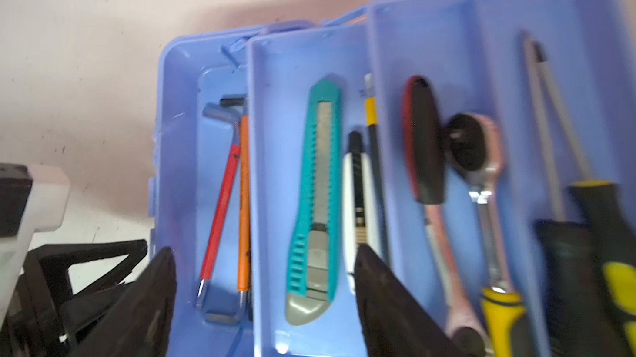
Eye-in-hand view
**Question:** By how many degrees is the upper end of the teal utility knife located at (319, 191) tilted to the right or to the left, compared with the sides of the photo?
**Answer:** 4 degrees right.

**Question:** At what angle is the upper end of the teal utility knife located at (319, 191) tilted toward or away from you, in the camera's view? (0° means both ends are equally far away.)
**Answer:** 5 degrees toward.

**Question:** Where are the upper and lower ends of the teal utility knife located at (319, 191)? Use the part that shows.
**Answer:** (327, 79) and (309, 329)

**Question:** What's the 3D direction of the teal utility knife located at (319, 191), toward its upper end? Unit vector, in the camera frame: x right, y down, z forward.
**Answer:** [0.10, -0.99, -0.04]

